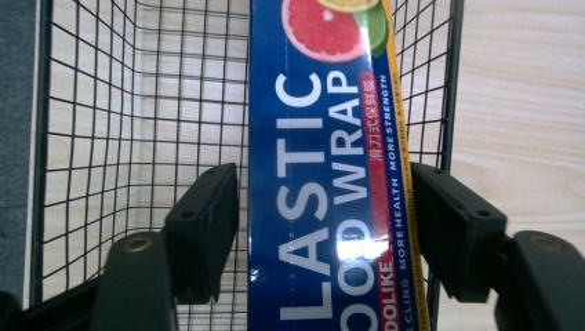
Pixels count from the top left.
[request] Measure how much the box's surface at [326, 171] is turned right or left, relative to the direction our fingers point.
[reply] 5 degrees right
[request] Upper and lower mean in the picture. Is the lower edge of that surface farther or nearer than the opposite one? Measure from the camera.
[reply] nearer
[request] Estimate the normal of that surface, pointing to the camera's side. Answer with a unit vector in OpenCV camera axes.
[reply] [0.07, -0.23, -0.97]
